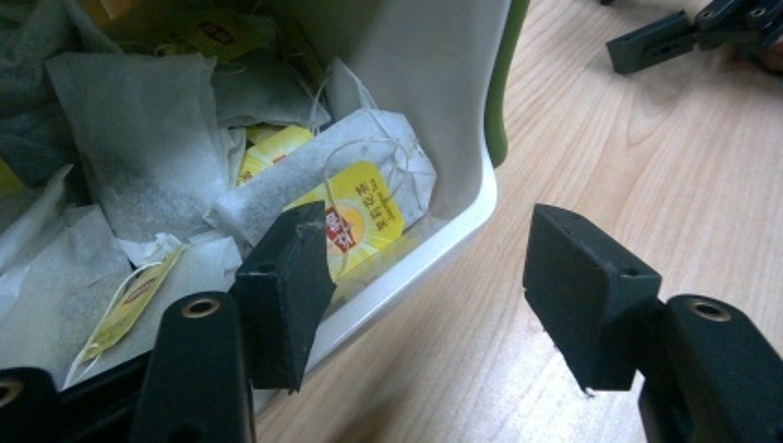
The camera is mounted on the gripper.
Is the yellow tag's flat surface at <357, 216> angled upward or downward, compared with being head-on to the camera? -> Downward.
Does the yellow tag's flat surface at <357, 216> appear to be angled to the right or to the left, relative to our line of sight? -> To the right.
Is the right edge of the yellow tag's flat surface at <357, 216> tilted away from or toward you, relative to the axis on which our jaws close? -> Away from me.
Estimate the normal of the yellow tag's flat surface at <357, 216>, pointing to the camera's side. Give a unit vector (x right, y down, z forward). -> (0.43, 0.18, -0.89)
